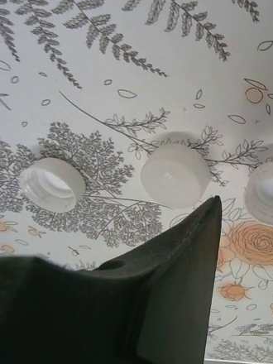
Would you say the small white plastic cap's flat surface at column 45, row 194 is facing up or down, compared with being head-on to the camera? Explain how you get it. Normal (right, down, forward): x=-0.33, y=0.57, z=-0.75
Result: Down
